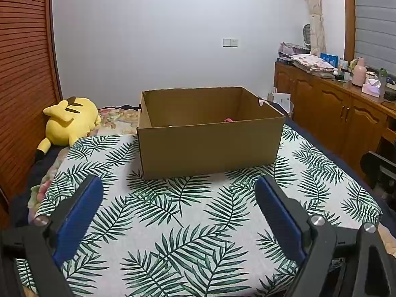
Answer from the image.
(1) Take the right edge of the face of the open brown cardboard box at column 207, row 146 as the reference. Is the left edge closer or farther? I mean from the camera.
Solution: Closer
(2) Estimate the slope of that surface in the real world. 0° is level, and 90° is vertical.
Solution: 86°
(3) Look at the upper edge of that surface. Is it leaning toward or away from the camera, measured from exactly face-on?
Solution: Toward
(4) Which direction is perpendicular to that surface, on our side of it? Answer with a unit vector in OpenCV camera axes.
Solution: x=0.22, y=0.57, z=-0.79
